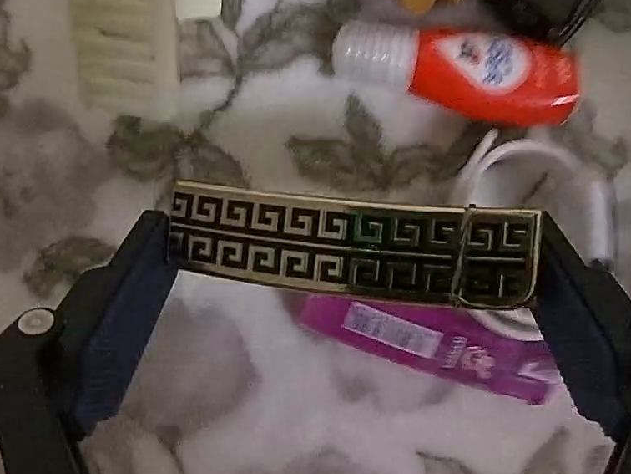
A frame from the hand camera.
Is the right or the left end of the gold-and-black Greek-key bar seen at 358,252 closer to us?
The right end
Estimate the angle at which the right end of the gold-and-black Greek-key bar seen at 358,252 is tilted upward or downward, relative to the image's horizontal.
Downward by 7 deg
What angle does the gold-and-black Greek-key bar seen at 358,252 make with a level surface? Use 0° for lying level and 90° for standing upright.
11 deg
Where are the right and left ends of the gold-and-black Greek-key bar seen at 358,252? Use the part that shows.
552,267 and 166,221
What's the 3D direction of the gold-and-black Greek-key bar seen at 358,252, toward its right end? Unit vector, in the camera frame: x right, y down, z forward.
(0.97, 0.13, -0.21)
